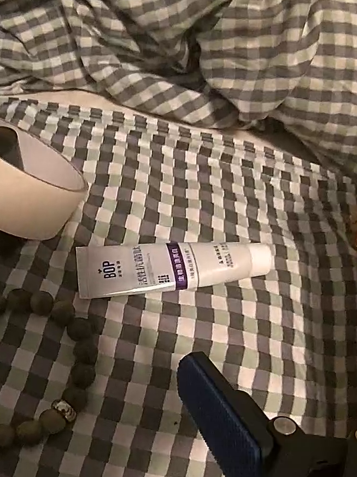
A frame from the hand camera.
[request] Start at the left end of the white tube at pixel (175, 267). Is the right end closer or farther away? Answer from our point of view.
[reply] Farther away.
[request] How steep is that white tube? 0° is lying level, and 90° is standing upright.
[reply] 8°.
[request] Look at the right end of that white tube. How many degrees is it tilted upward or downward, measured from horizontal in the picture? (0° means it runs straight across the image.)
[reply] Up by 6°.
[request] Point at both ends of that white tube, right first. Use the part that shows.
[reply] (272, 256) and (77, 276)
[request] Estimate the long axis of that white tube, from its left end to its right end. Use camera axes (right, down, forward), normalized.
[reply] x=0.97, y=-0.09, z=0.24
